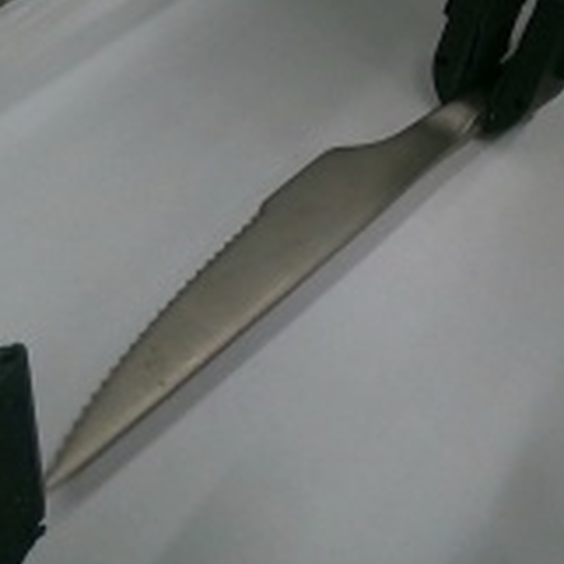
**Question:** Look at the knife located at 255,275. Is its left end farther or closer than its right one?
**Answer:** Closer.

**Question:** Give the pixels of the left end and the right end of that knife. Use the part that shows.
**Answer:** 31,472 and 472,84

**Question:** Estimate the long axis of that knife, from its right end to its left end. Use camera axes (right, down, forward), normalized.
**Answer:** [-0.63, 0.58, -0.52]

